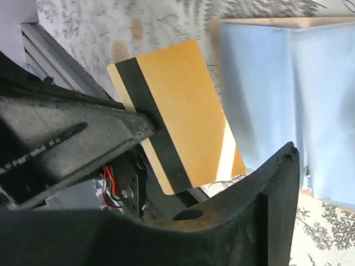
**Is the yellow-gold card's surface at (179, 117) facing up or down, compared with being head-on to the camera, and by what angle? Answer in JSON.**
{"direction": "down", "degrees": 16}

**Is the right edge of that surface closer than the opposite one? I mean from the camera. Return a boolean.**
true

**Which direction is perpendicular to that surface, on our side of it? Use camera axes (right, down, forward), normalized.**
[-0.31, 0.31, -0.90]

